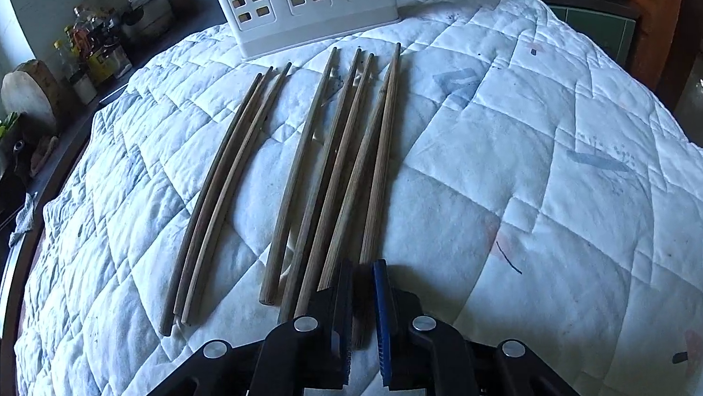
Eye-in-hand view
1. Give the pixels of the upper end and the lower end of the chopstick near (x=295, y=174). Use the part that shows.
(x=334, y=47) and (x=264, y=304)
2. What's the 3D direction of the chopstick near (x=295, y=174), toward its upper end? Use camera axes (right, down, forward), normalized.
[0.10, -0.82, 0.57]
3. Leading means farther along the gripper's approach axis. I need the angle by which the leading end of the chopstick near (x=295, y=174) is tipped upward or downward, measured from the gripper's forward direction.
40° up.
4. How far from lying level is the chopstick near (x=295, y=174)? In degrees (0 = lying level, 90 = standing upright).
0°.
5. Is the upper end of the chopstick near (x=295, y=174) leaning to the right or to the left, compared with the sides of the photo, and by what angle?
15° right.
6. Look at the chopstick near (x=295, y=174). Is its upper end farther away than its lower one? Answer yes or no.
Yes.
